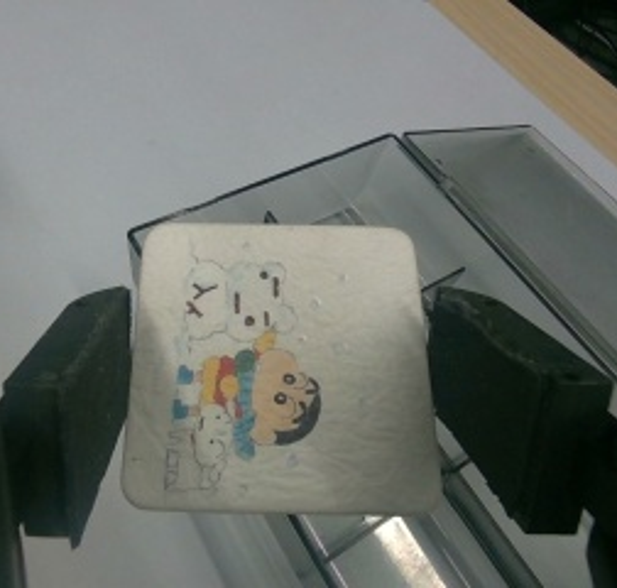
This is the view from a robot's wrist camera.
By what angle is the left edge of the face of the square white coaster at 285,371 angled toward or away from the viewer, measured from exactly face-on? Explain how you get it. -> Normal (right, down, forward): x=0.13, y=-0.35, z=-0.93
Result: 5 degrees toward
